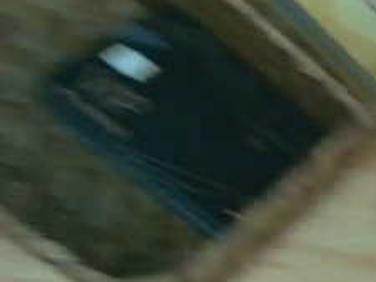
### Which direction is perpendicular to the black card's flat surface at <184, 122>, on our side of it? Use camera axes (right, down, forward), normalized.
(-0.06, -0.30, -0.95)

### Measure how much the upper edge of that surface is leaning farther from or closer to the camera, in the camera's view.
19° farther from the camera

